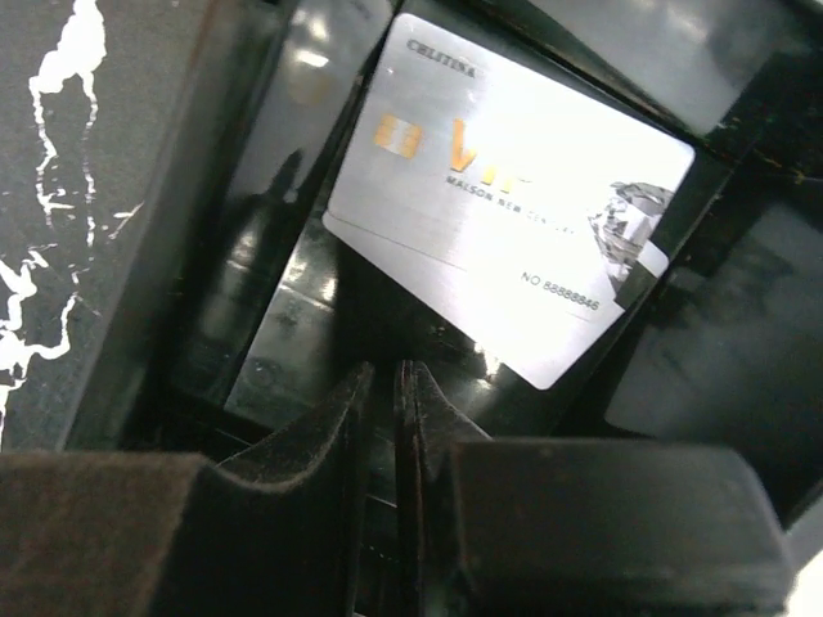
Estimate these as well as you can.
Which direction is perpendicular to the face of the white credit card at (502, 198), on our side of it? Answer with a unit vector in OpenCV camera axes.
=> (-0.02, 0.32, -0.95)
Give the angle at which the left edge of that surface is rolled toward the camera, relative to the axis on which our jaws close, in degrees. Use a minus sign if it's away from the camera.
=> -3
